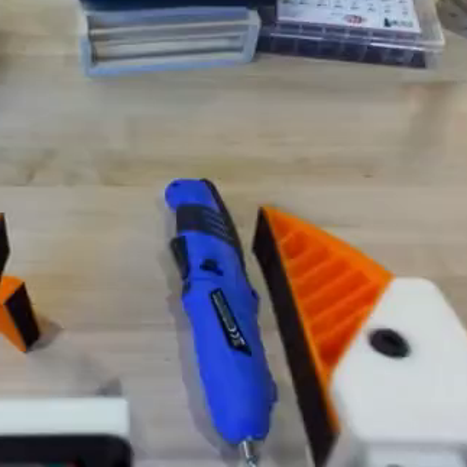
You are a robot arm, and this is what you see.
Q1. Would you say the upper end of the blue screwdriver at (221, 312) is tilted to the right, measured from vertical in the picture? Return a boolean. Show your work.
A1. Ends: upper (194, 176); lower (251, 466)
Result: False

